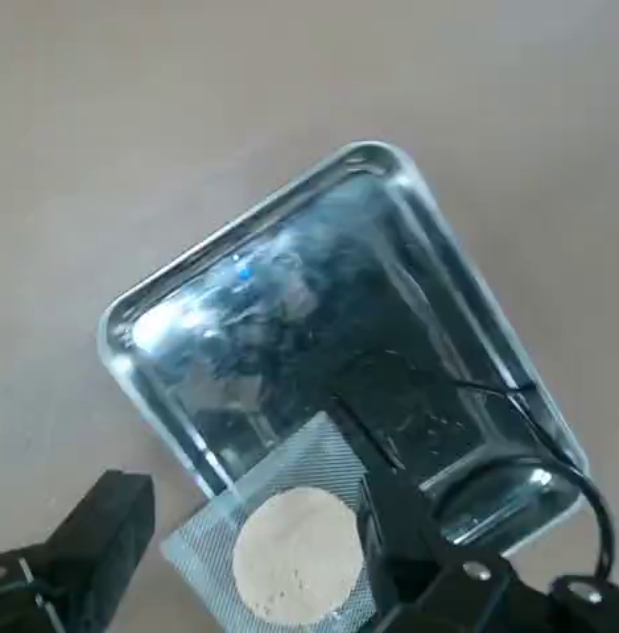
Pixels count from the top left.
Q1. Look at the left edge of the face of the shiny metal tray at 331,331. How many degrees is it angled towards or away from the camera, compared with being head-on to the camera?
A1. 8° towards.

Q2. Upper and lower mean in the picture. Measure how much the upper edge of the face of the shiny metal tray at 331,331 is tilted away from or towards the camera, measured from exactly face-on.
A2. 8° towards.

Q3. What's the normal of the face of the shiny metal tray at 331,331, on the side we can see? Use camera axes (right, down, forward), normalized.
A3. x=0.10, y=0.10, z=-0.99

